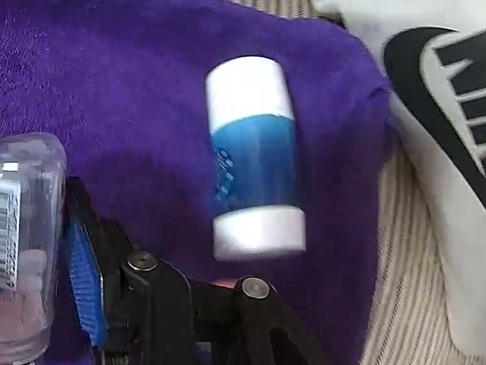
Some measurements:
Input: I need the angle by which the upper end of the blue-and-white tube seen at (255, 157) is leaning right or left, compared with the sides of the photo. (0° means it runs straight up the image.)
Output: 4 degrees left
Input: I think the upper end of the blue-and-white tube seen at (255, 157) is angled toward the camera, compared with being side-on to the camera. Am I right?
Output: no
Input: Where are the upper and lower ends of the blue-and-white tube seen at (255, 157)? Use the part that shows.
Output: (243, 56) and (256, 259)
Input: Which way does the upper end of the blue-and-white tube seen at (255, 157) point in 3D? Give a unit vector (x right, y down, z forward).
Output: (-0.06, -0.96, 0.28)
